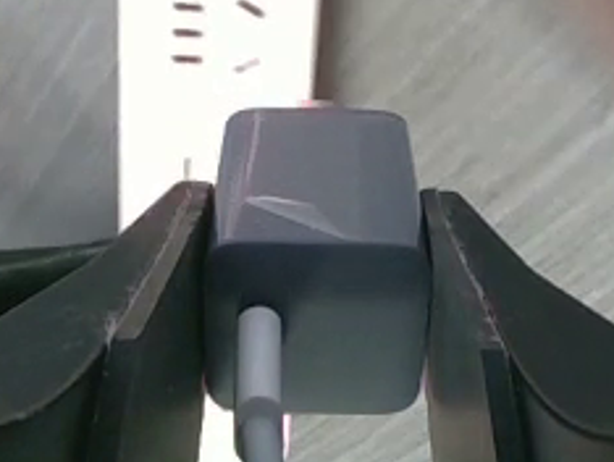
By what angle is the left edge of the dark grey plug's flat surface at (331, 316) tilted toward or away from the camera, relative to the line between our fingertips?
Toward by 4 deg.
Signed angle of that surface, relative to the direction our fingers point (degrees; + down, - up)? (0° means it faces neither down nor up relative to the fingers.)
-26
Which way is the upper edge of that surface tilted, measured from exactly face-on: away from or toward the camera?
Toward.
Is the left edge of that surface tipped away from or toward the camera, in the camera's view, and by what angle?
Toward by 4 deg.
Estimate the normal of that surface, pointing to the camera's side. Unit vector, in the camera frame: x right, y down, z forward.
[0.03, 0.53, -0.84]
